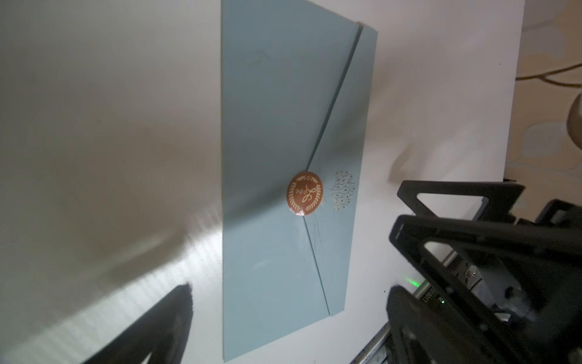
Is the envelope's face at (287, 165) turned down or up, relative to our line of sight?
Down.

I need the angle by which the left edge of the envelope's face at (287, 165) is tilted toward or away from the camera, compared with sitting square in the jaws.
Toward by 29°.

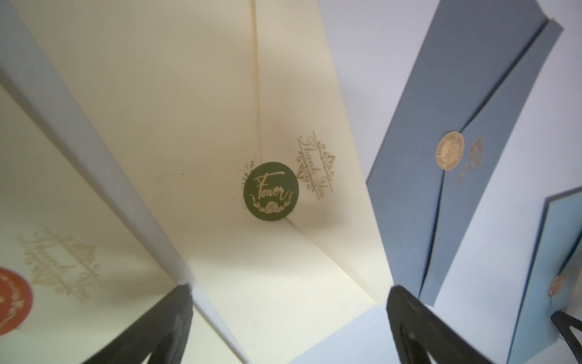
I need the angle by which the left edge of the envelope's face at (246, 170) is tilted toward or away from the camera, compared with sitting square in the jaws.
Toward by 16°.

